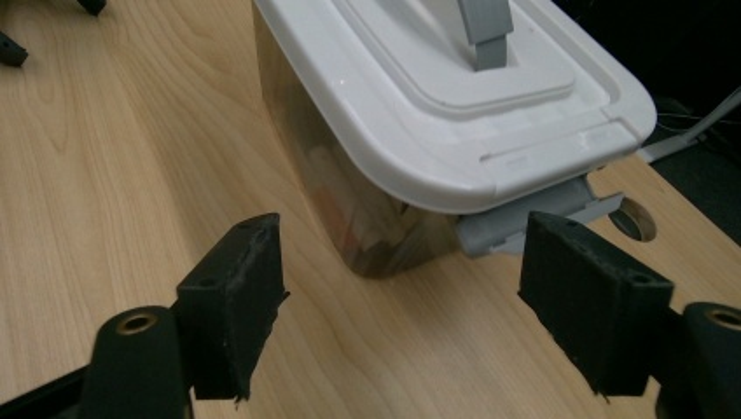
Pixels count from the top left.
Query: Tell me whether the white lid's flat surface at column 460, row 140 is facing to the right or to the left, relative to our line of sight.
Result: right
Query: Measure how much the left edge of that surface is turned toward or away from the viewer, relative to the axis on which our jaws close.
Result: 11° toward
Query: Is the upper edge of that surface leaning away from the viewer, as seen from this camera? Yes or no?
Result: yes
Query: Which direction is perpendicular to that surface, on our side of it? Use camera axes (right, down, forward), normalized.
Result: [0.20, -0.52, -0.83]
